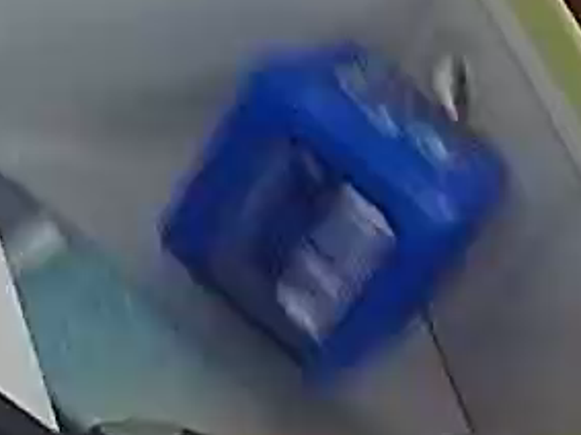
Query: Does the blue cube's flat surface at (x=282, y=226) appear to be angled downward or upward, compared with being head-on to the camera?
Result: Down
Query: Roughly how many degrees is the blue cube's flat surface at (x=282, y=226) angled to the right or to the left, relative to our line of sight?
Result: 25 degrees left
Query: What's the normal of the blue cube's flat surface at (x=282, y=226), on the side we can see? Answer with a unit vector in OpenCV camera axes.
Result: x=-0.41, y=0.13, z=-0.90
